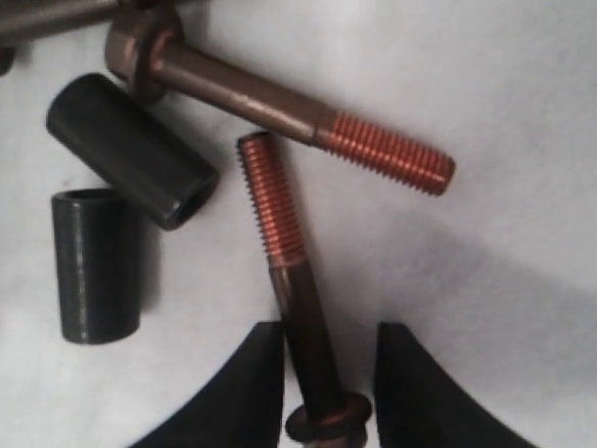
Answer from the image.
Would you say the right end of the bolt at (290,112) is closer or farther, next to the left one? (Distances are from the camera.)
Closer.
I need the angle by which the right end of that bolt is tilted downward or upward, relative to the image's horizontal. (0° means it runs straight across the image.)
Down by 23°.
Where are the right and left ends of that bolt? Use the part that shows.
(451,179) and (109,36)
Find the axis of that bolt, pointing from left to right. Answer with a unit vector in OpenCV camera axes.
(0.92, 0.39, -0.09)
